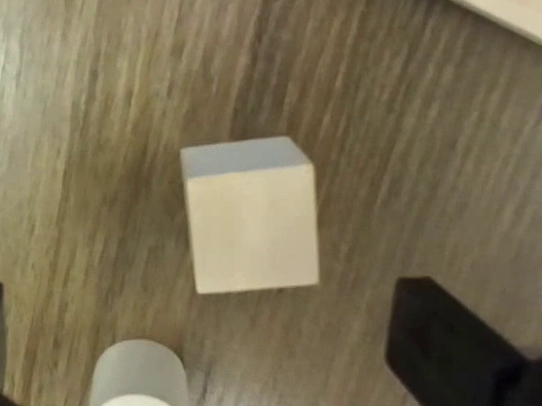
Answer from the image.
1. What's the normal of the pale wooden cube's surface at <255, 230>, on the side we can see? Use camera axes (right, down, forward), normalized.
[0.05, 0.35, -0.94]
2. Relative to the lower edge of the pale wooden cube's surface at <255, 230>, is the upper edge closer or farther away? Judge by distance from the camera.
Closer.
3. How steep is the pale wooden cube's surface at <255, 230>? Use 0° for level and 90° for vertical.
5 degrees.
